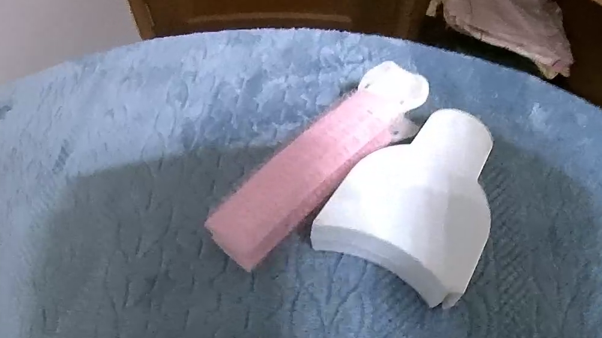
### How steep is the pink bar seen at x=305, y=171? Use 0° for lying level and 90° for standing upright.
4 degrees

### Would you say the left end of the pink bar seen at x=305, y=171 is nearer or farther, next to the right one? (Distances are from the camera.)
Nearer

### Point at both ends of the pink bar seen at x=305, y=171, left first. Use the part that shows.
x=224, y=252 and x=391, y=98

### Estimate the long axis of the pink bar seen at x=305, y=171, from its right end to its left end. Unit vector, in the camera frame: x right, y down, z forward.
[-0.67, 0.64, -0.37]

